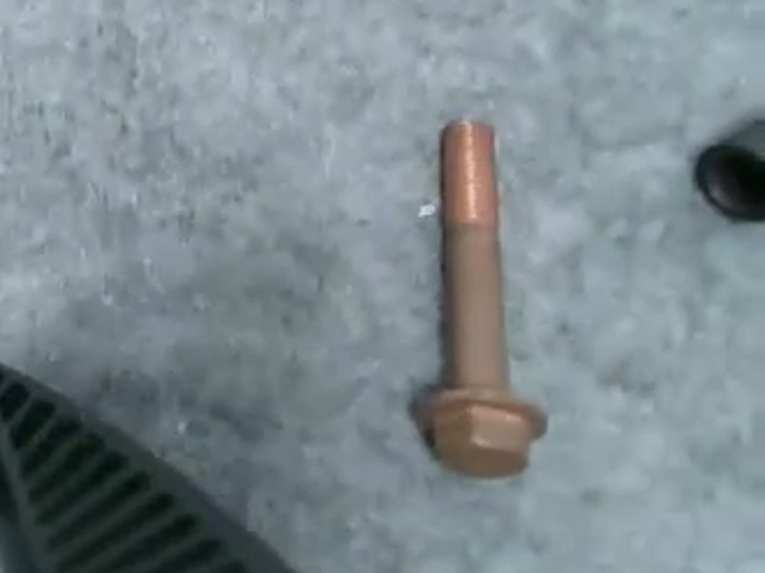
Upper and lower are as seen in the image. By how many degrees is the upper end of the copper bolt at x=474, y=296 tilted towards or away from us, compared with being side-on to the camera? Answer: 34° away from us
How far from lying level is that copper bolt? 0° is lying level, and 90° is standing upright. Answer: 6°
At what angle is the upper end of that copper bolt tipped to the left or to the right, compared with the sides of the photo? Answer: 3° to the left
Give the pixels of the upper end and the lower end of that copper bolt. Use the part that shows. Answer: x=465, y=122 and x=484, y=476
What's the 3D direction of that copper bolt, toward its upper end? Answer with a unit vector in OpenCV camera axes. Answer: (0.02, -0.83, 0.55)
